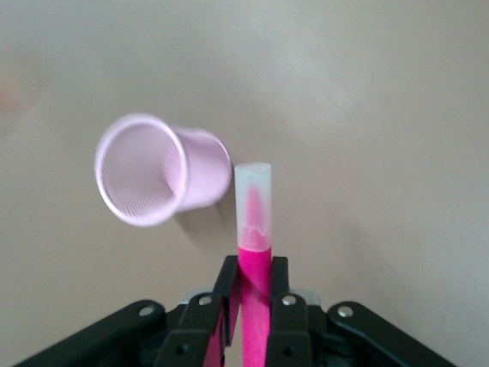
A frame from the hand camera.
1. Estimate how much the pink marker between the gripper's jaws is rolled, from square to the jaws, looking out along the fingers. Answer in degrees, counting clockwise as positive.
2
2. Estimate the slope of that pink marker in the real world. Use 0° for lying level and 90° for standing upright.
10°
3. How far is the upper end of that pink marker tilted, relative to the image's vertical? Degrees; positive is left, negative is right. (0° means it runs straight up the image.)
0
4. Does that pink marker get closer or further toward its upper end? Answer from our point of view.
Closer
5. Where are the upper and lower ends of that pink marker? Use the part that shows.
(255,162) and (255,366)
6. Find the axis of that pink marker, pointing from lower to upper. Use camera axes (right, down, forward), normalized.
x=-0.01, y=-0.97, z=-0.26
